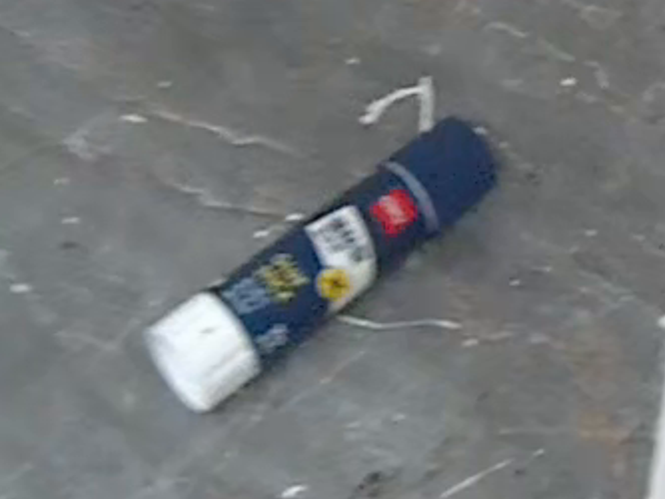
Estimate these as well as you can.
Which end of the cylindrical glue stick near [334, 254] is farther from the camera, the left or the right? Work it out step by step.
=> Ends: right [484, 139]; left [167, 381]
Axis, left to right (right, down, forward): (0.77, -0.56, 0.31)
Result: right
